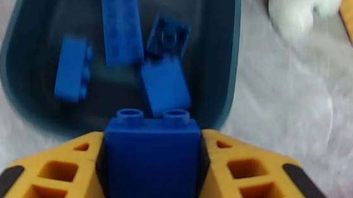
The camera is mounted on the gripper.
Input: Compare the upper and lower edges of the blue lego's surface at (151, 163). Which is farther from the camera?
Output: Lower.
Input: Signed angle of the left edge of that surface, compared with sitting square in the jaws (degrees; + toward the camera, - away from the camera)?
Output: -1
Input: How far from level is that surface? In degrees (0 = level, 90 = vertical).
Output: 19 degrees.
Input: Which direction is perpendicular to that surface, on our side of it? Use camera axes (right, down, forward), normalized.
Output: (0.07, 0.20, -0.98)
